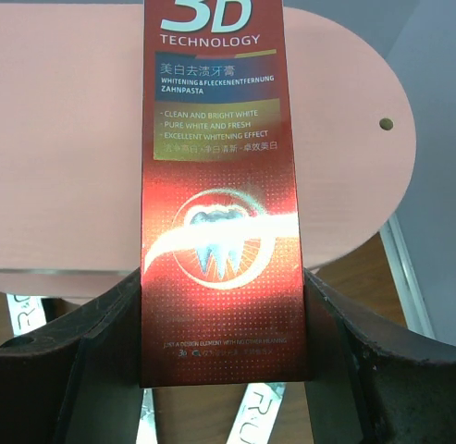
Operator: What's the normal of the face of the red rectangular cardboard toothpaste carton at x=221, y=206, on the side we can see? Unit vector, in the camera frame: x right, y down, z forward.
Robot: x=0.02, y=-0.22, z=-0.98
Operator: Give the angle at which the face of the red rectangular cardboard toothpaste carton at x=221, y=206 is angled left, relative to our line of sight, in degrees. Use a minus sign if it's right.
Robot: 0
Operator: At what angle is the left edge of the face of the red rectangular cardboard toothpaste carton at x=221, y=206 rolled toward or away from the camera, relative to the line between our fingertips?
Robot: 1° toward.
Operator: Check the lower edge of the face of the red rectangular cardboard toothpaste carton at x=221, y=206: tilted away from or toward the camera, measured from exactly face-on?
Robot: Toward.
